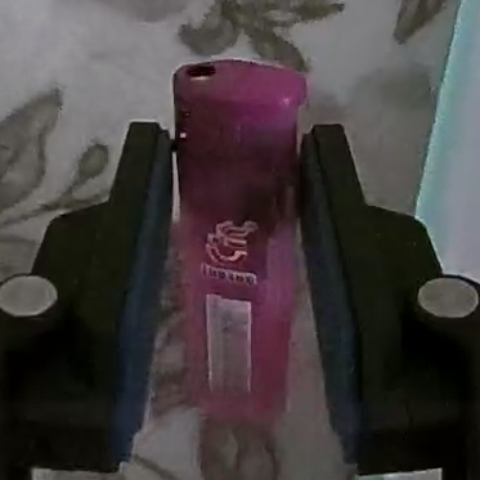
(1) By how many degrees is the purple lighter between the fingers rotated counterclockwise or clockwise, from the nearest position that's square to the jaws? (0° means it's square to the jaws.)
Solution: counterclockwise by 1 degree
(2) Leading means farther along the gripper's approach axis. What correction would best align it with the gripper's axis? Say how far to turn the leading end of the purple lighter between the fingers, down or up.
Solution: turn it down by 73 degrees
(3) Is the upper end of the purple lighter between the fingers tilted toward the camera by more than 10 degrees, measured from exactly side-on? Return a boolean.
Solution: true
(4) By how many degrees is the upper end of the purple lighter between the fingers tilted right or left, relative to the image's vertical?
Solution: left by 1 degree
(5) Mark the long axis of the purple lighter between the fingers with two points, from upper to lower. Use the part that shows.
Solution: (235,61) and (239,422)
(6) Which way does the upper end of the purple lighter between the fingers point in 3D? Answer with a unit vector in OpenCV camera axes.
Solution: [-0.01, -0.94, -0.33]
